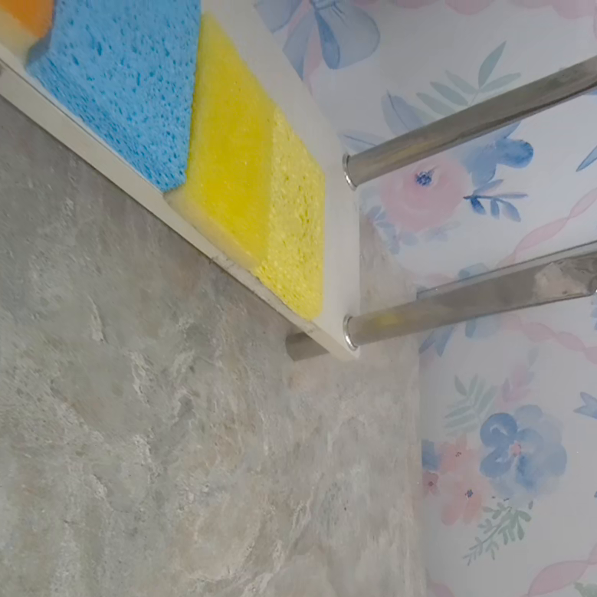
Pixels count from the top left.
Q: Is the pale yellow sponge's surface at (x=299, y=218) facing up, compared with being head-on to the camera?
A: Yes
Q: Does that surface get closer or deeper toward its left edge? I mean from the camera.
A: Closer
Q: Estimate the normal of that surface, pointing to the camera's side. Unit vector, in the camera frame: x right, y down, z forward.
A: [0.86, -0.21, -0.46]
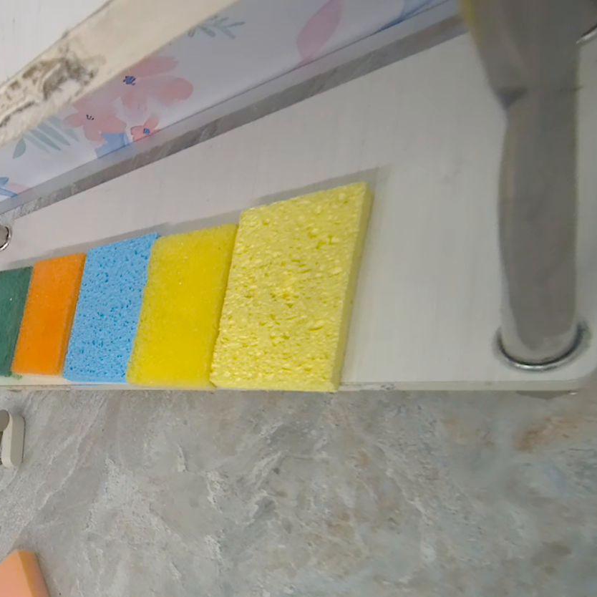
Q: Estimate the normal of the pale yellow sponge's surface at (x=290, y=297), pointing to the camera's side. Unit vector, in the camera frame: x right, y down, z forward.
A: [-0.32, -0.36, -0.88]
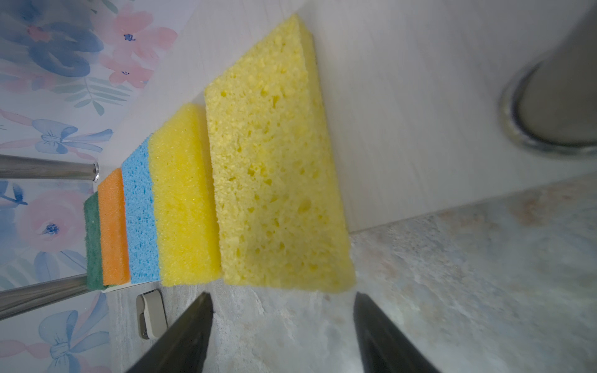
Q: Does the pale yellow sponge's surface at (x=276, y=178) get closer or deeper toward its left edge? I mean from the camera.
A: Deeper
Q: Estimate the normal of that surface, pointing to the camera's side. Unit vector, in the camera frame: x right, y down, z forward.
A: [-0.50, -0.02, -0.87]
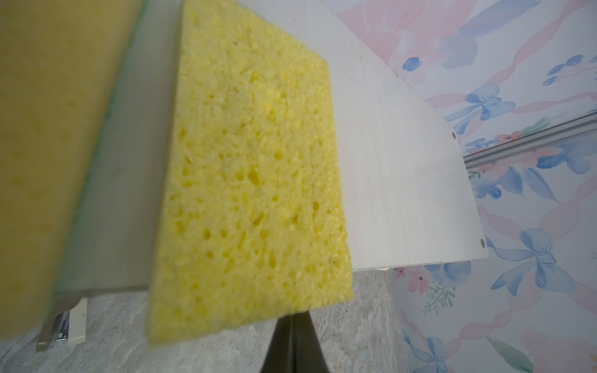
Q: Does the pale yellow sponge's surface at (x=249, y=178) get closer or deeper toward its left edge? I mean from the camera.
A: Closer
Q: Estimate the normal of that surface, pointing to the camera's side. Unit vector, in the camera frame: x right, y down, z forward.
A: [0.61, -0.28, -0.74]
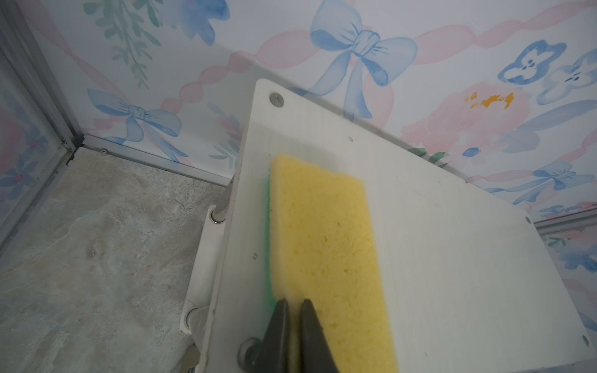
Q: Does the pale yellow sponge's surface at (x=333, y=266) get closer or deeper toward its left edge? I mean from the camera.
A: Closer
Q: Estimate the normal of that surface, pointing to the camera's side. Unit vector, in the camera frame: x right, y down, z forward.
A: [0.48, -0.41, -0.78]
